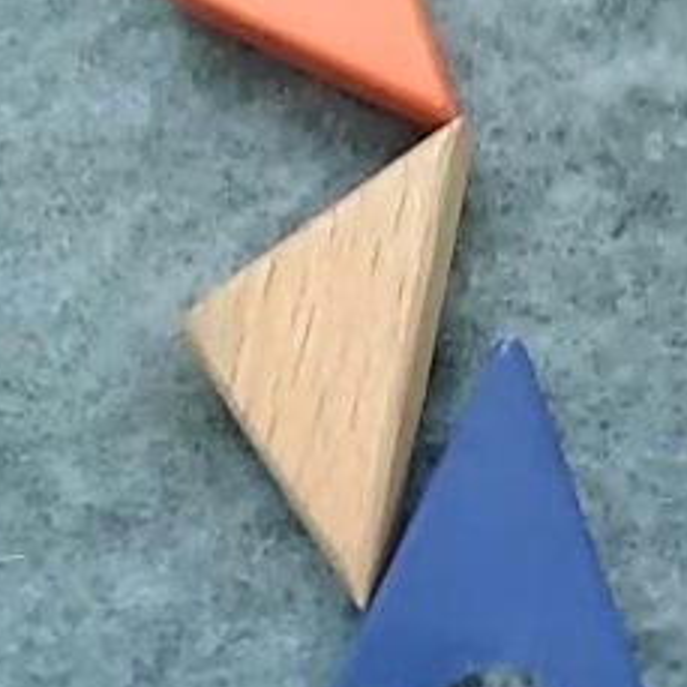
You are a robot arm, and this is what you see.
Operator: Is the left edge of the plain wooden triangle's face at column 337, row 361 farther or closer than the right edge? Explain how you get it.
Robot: Normal (right, down, forward): [-0.27, -0.17, -0.95]
Result: Farther.
